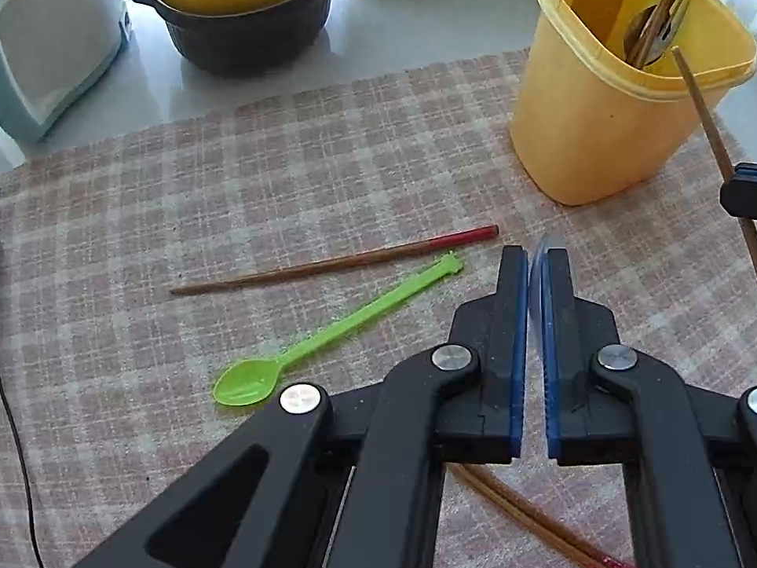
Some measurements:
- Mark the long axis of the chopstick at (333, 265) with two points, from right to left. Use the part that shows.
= (499, 229) and (170, 292)
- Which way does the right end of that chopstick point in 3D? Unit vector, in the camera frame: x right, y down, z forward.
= [0.97, -0.22, 0.09]
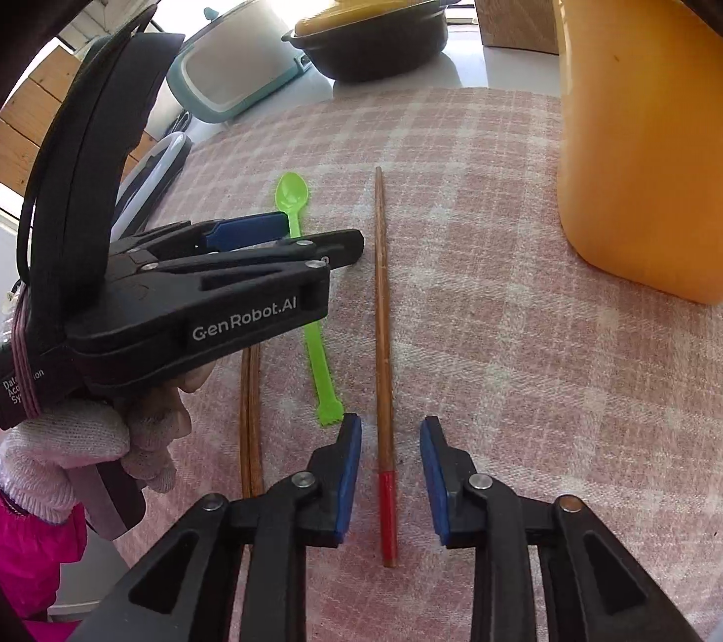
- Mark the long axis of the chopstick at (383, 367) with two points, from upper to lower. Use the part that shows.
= (378, 167) and (389, 567)
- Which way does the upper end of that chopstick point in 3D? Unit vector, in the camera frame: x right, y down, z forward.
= [0.00, -0.94, 0.34]
